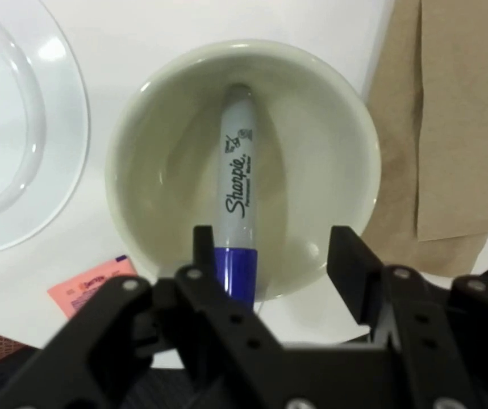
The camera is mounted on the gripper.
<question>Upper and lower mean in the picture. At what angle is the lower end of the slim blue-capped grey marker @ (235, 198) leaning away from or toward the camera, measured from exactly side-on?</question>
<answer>11° toward</answer>
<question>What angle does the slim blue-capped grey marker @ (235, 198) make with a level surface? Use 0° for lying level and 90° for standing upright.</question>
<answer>32°</answer>
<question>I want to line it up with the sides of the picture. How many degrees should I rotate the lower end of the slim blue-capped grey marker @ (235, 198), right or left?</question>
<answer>0°</answer>
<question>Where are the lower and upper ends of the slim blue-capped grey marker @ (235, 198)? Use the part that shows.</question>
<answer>(235, 308) and (236, 86)</answer>
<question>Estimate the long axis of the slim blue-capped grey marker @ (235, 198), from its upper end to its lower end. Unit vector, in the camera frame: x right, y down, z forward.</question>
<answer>x=0.00, y=0.99, z=-0.16</answer>
